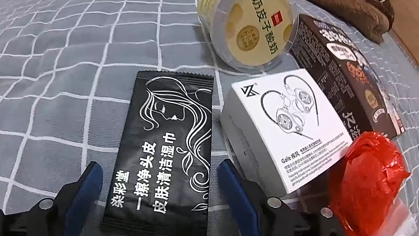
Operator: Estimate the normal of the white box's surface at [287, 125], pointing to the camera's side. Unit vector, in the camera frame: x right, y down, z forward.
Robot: (0.16, -0.54, -0.82)
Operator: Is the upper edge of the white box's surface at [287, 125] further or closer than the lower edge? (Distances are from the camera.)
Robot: Further
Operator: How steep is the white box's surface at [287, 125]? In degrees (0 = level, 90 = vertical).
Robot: 4°
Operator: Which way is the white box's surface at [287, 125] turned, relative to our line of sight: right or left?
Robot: Right
